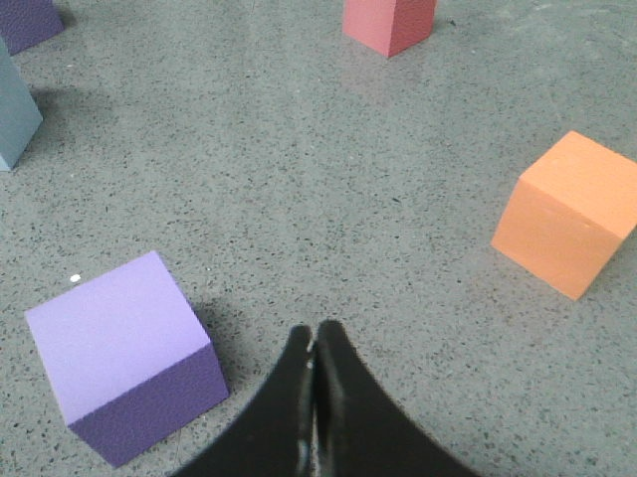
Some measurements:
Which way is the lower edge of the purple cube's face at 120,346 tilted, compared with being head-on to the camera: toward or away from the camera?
Toward
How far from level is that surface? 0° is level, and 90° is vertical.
1 degree
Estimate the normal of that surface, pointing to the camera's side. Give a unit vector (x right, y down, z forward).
[0.03, -0.61, -0.79]
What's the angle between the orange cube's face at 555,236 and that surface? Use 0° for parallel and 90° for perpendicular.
89 degrees
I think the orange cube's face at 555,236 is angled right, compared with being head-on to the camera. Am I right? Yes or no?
No
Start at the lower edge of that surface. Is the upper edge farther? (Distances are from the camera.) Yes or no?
No
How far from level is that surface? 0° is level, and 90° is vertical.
90 degrees
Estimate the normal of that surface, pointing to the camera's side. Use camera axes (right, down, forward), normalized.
[-0.73, 0.53, -0.43]
